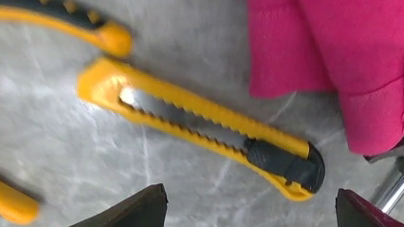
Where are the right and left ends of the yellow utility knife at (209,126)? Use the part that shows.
(325,175) and (81,71)
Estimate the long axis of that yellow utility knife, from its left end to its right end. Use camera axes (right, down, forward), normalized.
x=0.91, y=0.39, z=0.10
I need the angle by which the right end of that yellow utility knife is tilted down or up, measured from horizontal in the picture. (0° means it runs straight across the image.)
23° down
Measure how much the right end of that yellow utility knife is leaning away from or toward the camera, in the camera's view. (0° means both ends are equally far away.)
8° away from the camera
